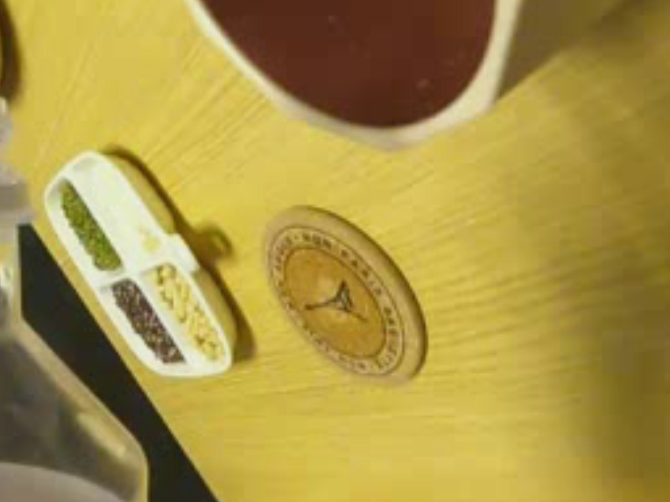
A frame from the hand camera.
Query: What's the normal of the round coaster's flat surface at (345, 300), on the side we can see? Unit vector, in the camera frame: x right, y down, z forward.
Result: (-0.72, 0.44, -0.54)
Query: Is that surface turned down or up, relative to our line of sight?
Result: down
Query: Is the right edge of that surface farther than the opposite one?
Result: no
